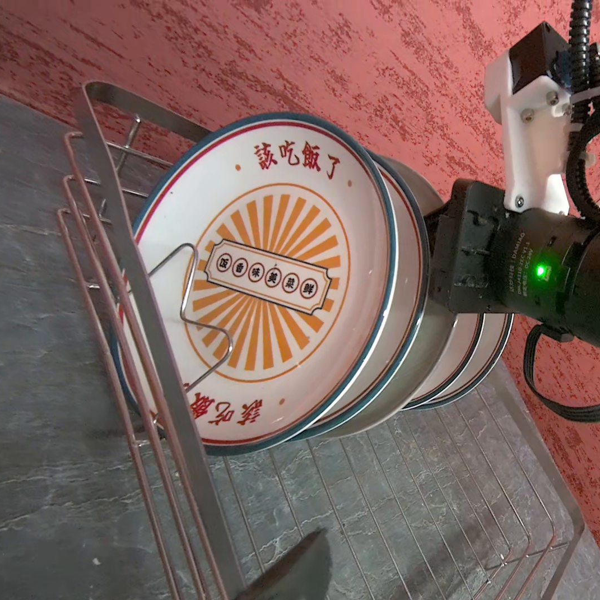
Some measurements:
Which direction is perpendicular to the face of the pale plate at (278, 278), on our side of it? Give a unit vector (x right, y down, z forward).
x=-0.65, y=-0.25, z=-0.72
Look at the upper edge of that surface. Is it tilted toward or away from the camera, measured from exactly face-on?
away
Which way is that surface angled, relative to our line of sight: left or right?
left
